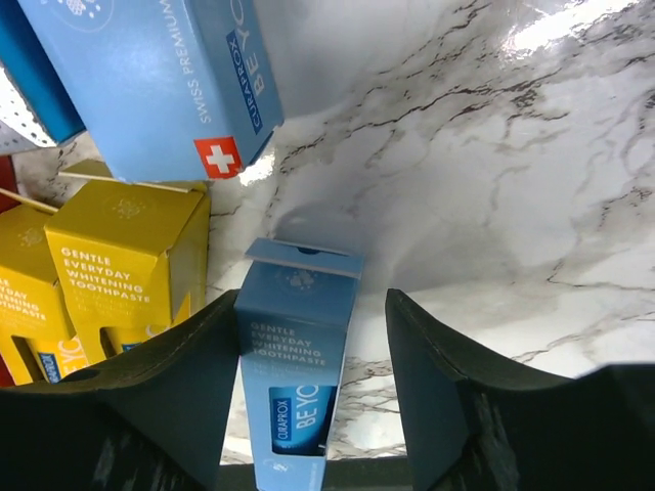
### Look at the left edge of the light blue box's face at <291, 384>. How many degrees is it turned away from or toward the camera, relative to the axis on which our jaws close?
Away from the camera by 7°.

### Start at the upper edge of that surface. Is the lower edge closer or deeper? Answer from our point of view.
Deeper.

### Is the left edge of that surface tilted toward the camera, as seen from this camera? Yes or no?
No.

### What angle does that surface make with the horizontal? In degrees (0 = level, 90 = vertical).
3°.

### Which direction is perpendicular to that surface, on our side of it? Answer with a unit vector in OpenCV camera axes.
[-0.12, 0.63, -0.76]

